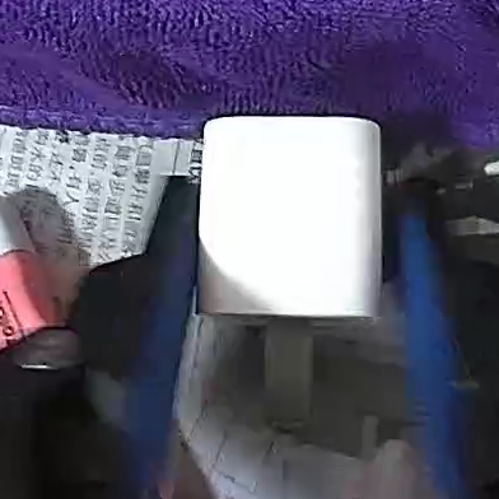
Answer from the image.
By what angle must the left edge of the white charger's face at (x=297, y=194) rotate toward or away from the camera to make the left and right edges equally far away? 0 degrees
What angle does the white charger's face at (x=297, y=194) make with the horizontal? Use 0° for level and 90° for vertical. 14 degrees
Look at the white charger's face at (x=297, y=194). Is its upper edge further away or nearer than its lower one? Further away
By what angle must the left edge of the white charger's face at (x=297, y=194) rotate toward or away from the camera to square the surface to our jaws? 0 degrees
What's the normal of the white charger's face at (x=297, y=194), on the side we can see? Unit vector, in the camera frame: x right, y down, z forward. (-0.05, -0.38, -0.92)
